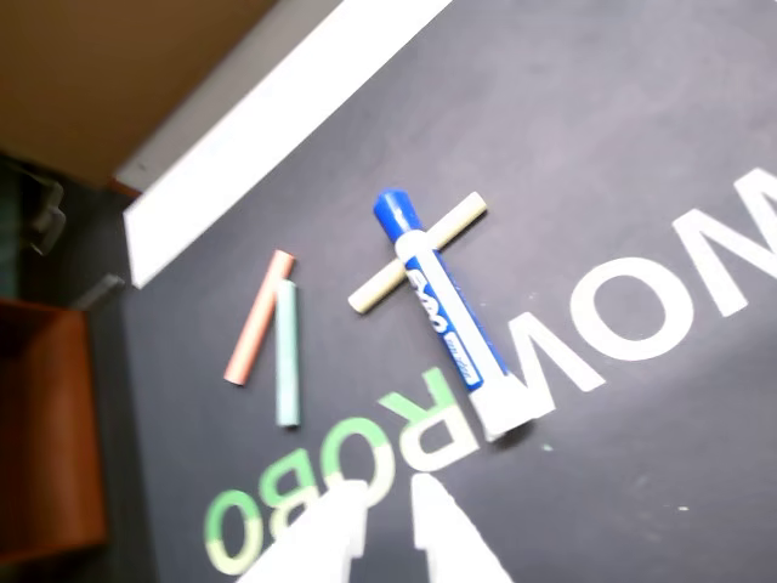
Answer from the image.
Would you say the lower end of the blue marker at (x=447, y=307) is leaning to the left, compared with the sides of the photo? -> nope
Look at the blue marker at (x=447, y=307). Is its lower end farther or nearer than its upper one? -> nearer
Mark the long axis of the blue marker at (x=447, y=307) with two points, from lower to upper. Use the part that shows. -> (x=514, y=429) and (x=383, y=192)
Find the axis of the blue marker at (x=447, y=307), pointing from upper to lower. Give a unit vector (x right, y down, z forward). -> [0.42, 0.83, -0.37]
